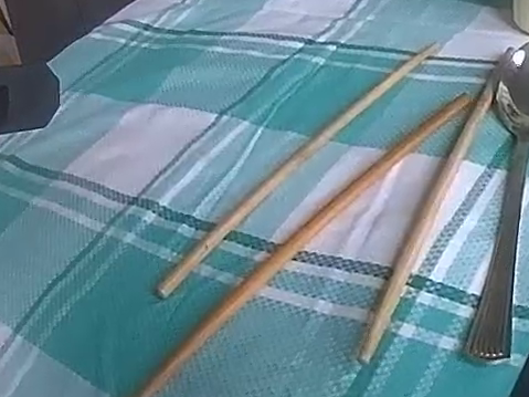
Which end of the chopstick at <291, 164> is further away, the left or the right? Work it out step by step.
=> Ends: left <158, 294>; right <435, 44>
Axis, right to left (right, down, forward): [-0.66, 0.58, -0.47]
Result: right
